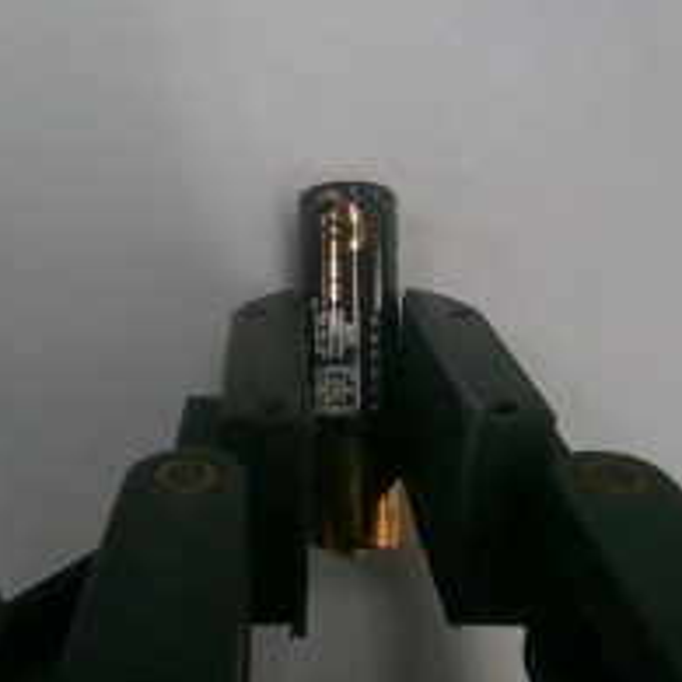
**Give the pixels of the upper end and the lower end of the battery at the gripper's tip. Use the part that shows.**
[346, 182] and [359, 554]

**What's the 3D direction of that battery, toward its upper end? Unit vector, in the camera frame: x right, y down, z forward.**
x=-0.03, y=-1.00, z=0.02

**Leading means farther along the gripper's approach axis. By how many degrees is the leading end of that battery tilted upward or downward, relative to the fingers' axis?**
70 deg up

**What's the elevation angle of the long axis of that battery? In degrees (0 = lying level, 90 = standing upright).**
5 deg

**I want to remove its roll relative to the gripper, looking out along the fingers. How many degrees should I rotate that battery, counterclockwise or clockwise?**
turn it 2 deg CW

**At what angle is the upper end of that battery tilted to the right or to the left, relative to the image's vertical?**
2 deg left

